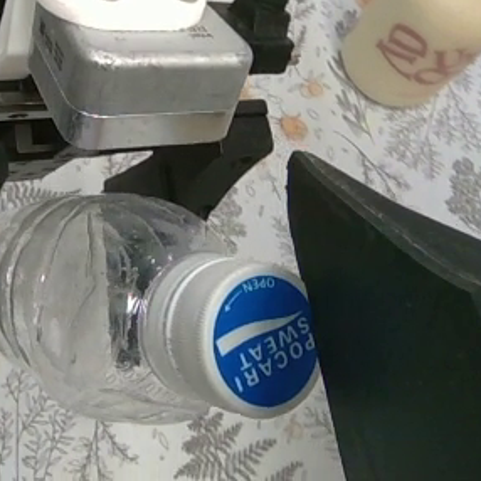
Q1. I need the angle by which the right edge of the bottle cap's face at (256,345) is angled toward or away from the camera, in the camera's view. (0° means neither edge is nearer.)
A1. 30° away from the camera

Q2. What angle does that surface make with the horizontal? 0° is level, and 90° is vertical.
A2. 16°

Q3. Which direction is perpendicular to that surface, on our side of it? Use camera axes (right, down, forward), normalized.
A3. [0.49, -0.10, -0.87]

